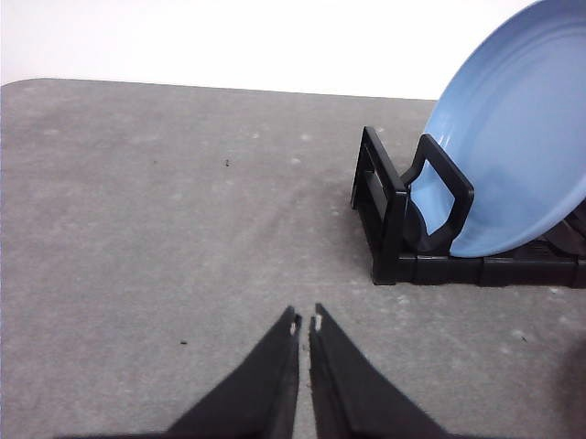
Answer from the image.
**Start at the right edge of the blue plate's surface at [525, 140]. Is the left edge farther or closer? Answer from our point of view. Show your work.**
Normal (right, down, forward): (-0.93, -0.30, -0.21)
Result: Farther

